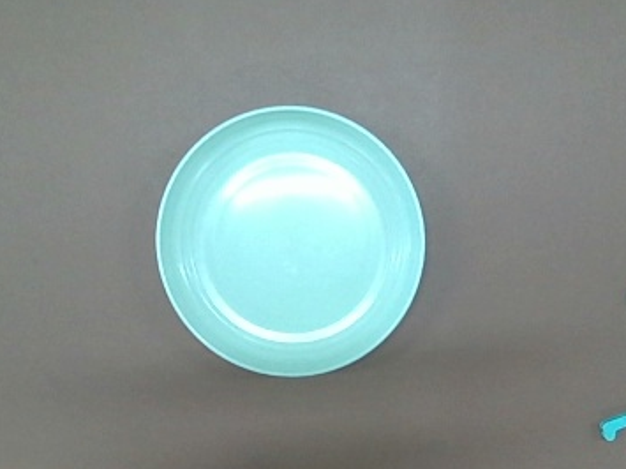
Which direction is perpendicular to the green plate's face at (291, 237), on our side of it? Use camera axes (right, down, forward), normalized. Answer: [-0.02, 0.00, -1.00]
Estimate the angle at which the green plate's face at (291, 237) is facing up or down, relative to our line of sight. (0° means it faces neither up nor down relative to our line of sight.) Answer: 0 deg.
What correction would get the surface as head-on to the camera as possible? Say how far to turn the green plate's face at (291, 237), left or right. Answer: Turn it right by 3 deg.
